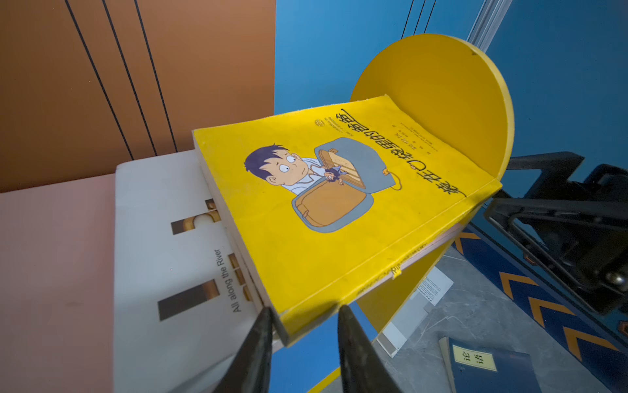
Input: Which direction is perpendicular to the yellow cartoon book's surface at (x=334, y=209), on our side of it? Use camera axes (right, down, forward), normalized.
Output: [0.18, -0.67, -0.72]
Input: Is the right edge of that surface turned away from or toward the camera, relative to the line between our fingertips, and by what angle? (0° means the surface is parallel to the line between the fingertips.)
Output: 9° away from the camera.
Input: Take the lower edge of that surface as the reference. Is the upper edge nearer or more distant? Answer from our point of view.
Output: More distant.
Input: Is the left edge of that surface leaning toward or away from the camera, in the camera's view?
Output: Toward the camera.
